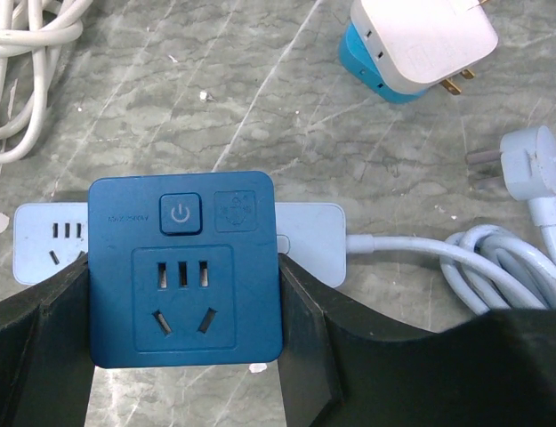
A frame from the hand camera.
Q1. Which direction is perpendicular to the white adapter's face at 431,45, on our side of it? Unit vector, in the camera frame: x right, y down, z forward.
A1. (0.15, -0.02, -0.99)

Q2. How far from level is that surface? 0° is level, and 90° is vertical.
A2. 2°

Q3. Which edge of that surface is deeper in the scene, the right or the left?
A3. right

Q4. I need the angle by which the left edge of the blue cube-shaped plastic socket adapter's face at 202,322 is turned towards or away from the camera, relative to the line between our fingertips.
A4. 0°

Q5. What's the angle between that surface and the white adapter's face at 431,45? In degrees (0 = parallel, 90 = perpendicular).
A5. 4°

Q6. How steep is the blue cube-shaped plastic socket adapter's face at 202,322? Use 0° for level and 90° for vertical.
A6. 3°

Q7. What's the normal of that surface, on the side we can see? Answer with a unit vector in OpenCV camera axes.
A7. (0.17, -0.09, -0.98)

